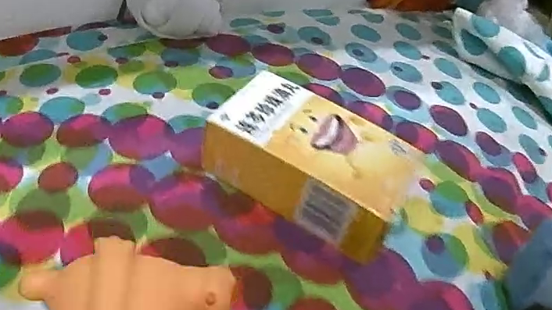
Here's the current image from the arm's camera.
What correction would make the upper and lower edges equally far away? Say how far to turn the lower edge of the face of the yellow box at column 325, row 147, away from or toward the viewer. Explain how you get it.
Normal (right, down, forward): x=0.18, y=-0.72, z=-0.67
Result: turn it 49° away from the viewer
